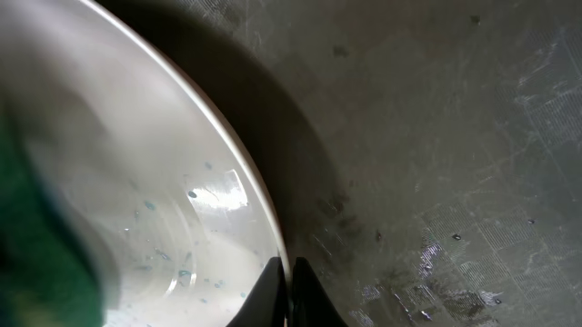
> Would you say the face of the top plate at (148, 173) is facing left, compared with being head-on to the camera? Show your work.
Normal (right, down, forward): x=-0.18, y=0.41, z=-0.89
Result: yes
